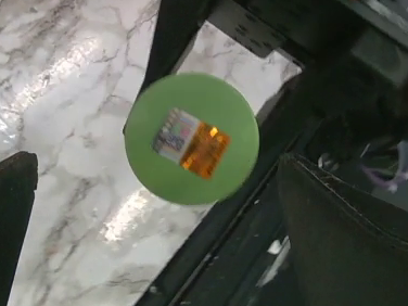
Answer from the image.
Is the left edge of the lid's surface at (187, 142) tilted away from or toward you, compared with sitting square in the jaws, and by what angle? away by 3°
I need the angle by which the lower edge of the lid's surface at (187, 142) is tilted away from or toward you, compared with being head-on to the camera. away by 6°
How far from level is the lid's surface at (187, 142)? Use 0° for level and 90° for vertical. 33°
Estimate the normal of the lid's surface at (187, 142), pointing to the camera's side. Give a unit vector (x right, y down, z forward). x=0.01, y=0.14, z=-0.99
